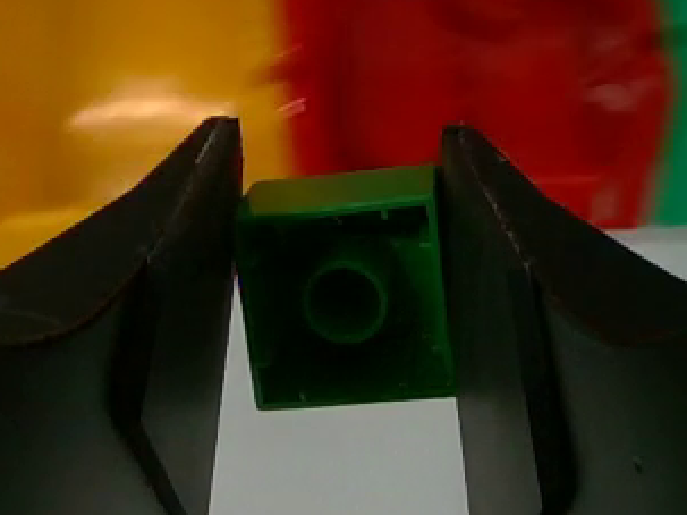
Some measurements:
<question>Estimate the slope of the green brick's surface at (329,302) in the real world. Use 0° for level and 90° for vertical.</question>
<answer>22 degrees</answer>
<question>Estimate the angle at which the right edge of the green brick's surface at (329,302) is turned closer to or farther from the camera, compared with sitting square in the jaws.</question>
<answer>1 degree closer to the camera</answer>
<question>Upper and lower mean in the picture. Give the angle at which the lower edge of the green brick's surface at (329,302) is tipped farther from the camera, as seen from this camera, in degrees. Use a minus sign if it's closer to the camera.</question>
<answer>22</answer>
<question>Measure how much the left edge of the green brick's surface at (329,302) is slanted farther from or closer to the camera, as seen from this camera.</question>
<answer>2 degrees farther from the camera</answer>
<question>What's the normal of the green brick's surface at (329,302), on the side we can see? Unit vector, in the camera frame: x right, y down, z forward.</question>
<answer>[-0.03, 0.33, -0.94]</answer>
